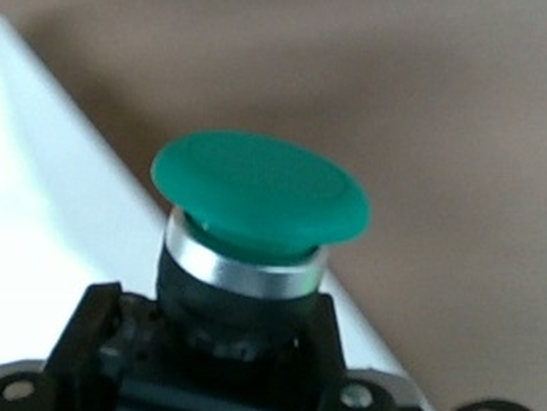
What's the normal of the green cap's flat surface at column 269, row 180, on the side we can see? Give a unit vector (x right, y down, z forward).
[0.19, -0.86, -0.47]
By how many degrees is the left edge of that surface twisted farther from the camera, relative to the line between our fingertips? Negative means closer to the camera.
-11
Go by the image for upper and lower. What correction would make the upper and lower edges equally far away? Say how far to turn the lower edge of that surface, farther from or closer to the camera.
turn it 63° farther from the camera
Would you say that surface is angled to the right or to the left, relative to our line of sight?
to the right
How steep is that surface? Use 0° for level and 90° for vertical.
88°
